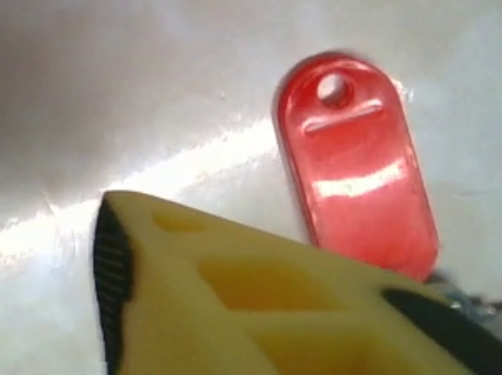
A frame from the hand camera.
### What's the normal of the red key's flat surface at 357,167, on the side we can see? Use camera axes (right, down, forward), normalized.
(0.38, 0.37, -0.85)

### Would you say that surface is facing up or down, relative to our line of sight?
Down

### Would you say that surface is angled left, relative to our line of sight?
No

